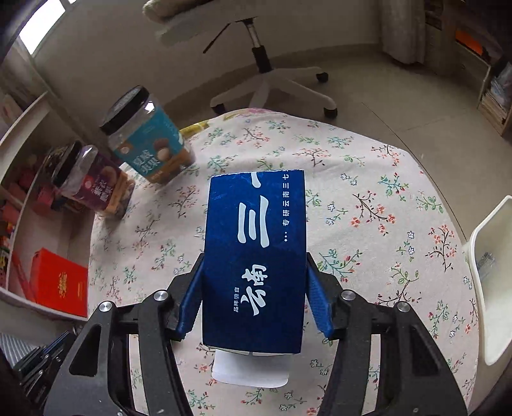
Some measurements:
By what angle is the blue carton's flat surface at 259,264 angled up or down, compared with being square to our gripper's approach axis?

up by 31°

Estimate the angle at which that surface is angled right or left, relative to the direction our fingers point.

left by 8°

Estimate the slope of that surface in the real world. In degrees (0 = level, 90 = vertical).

15°

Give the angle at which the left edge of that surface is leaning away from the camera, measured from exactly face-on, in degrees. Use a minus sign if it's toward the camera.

6

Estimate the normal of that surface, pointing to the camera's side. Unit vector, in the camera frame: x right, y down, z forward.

x=-0.12, y=-0.28, z=-0.95

